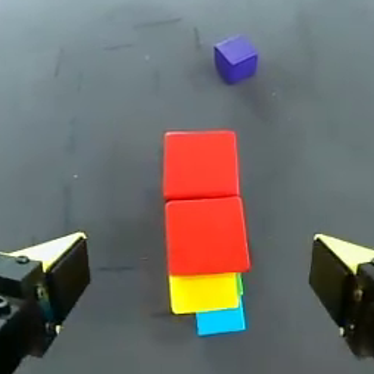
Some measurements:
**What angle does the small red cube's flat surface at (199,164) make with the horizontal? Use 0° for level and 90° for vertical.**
1°

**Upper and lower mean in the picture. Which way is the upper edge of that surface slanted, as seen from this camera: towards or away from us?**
away from us

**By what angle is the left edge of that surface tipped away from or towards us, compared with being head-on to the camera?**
away from us by 3°

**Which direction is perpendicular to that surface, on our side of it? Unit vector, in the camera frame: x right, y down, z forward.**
x=-0.08, y=-0.33, z=-0.94

